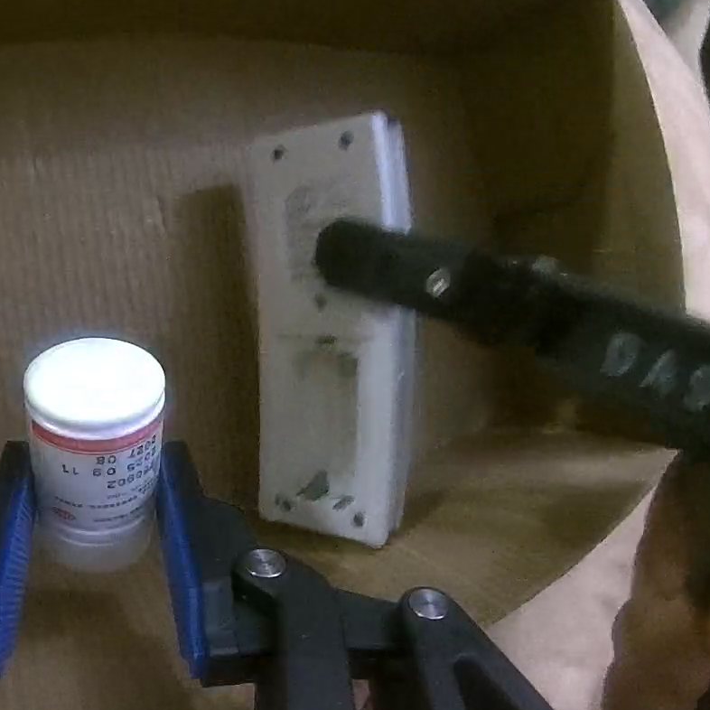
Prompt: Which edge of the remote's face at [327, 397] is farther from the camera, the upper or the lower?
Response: lower

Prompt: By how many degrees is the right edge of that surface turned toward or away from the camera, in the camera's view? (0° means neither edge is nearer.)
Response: 35° toward

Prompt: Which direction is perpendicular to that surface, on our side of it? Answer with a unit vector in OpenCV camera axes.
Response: x=-0.52, y=0.15, z=-0.84

